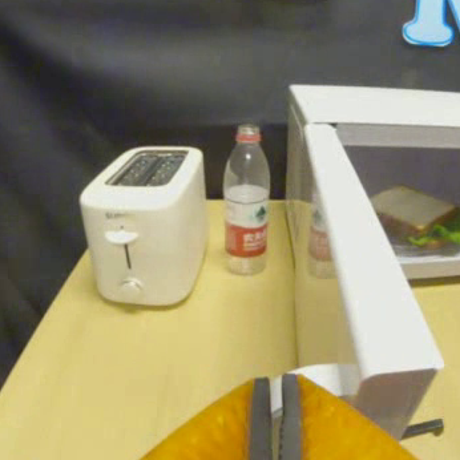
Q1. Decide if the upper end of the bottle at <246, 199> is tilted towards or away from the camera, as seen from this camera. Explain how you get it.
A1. Ends: upper <248, 124>; lower <245, 274>
Axis, lower to upper (right, down, forward): x=0.01, y=-0.95, z=-0.31
Result: towards the camera

